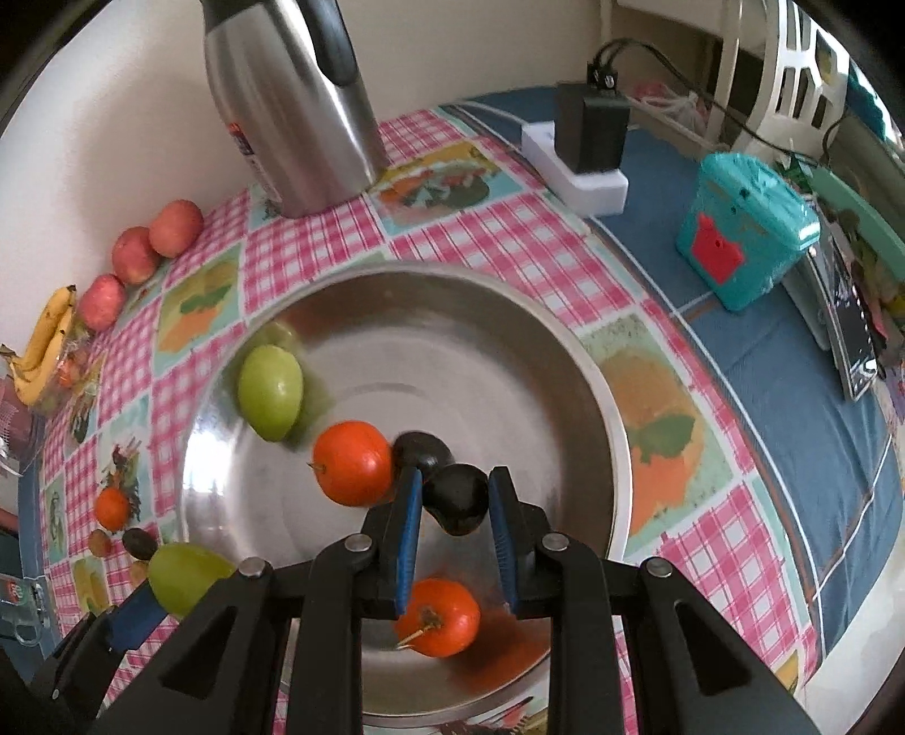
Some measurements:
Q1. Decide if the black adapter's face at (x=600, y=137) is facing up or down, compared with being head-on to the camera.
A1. Down

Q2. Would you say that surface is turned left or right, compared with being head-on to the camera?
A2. Right

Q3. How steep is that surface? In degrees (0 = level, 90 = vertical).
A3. 87°

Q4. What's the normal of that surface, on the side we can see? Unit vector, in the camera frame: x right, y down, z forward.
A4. [0.11, 0.90, -0.41]

